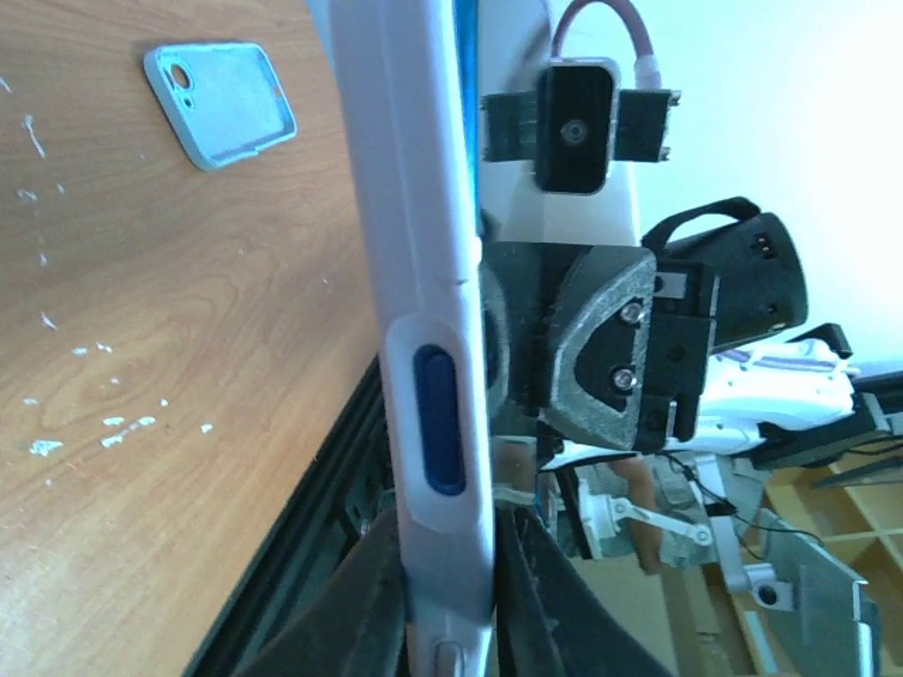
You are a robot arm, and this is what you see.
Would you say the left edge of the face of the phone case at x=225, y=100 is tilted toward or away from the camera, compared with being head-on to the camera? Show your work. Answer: Normal (right, down, forward): (0.93, -0.23, -0.29)
Result: toward the camera
